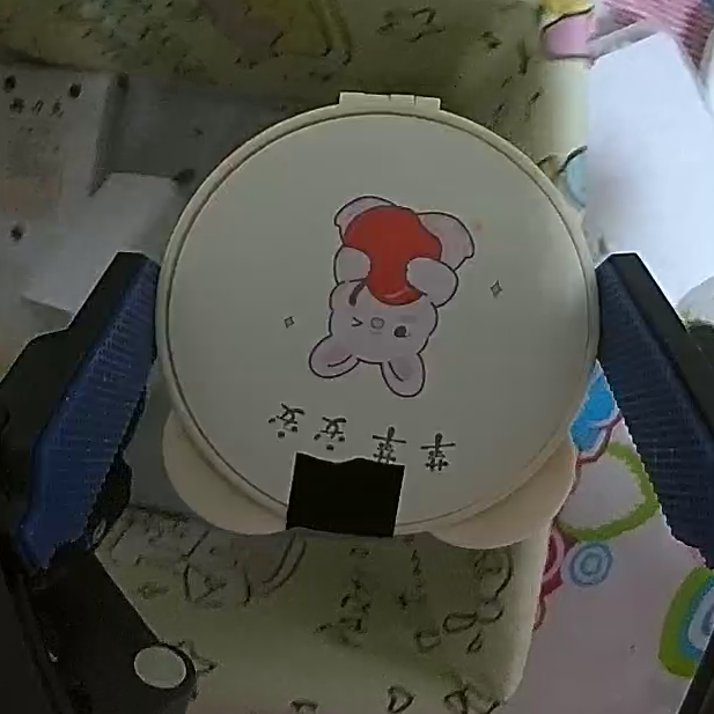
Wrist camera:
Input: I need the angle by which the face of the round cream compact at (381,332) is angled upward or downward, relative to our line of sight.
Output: 6 degrees downward
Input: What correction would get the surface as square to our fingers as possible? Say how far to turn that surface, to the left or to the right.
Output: 0 degrees
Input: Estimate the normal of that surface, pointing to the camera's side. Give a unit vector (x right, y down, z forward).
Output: [-0.02, 0.14, -0.99]
